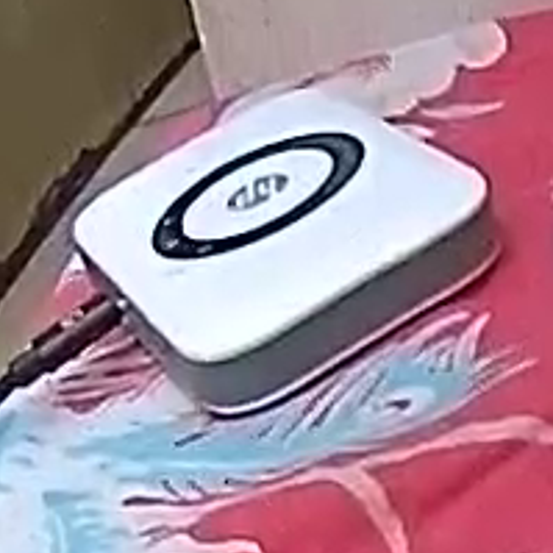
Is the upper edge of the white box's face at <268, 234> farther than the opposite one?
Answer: yep
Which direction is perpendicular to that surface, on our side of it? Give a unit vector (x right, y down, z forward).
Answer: [-0.34, -0.82, -0.46]
